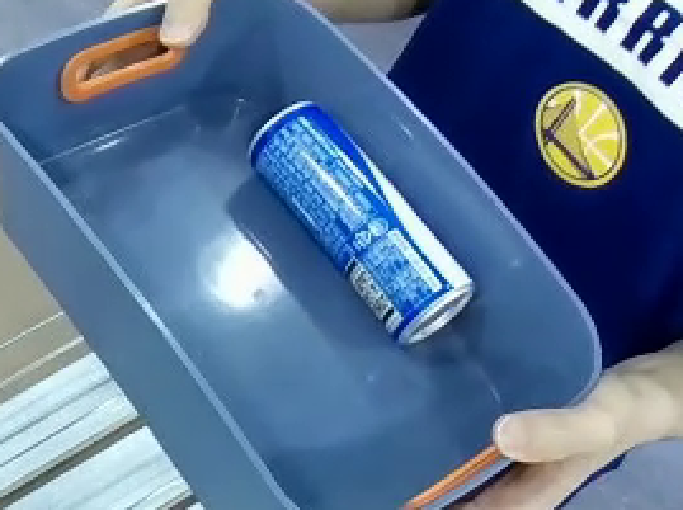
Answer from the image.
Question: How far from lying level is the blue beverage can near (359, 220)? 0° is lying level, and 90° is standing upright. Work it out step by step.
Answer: Ends: upper (269, 120); lower (445, 324)
Axis, lower to upper (right, down, forward): (-0.61, -0.74, 0.29)
Up: (0.28, -0.58, -0.76)
Result: 2 deg

